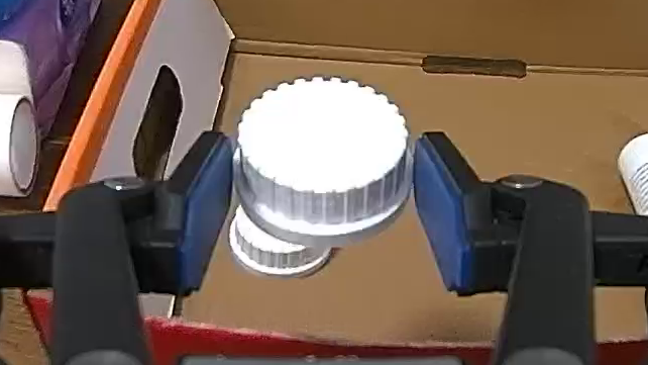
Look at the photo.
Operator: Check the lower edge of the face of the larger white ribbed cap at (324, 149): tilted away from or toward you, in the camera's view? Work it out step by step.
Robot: Normal (right, down, forward): x=-0.02, y=-0.72, z=-0.69
Result: toward me
